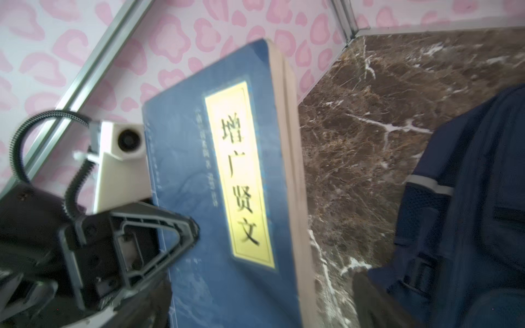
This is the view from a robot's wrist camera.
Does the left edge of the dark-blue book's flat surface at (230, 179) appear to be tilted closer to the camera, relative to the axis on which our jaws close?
No
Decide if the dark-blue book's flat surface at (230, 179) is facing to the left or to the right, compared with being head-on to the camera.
Left
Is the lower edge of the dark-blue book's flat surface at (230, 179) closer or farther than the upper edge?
Farther
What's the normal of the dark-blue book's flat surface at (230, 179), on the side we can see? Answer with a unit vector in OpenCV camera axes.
(-0.55, 0.16, -0.82)
